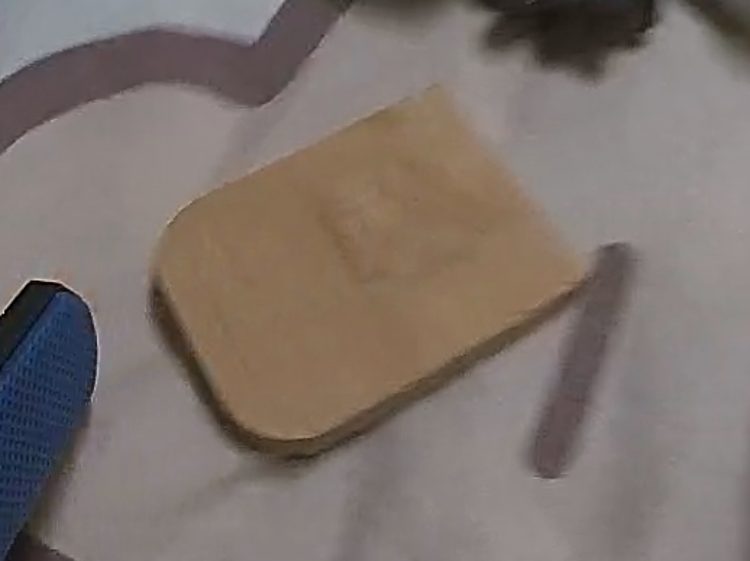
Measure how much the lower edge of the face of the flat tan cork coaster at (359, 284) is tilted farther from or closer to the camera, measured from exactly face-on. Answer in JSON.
{"direction": "closer", "degrees": 23}
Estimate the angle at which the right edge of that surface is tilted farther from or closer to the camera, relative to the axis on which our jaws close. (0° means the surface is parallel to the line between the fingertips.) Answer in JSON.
{"direction": "farther", "degrees": 3}
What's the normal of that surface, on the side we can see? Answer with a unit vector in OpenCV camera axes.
[-0.04, -0.39, -0.92]
